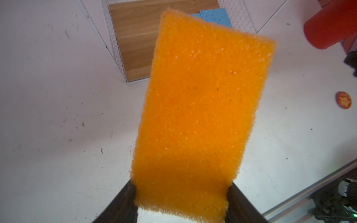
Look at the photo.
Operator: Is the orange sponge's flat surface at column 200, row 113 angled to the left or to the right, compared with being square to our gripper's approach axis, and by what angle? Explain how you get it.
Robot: Normal (right, down, forward): x=-0.02, y=0.09, z=-1.00
Fingers: x=0.00, y=-0.46, z=0.89
Result: 1° left
